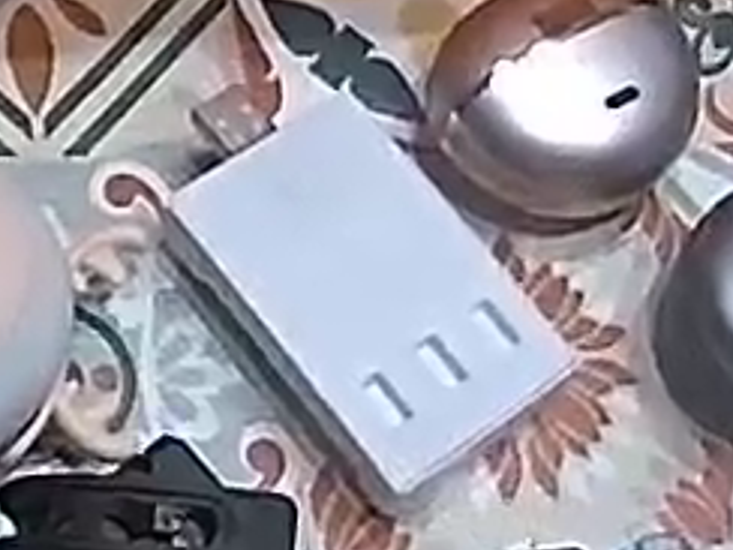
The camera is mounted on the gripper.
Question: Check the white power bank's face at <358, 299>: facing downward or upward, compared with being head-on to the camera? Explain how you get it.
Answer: Normal (right, down, forward): [0.21, -0.47, -0.86]
Result: Upward

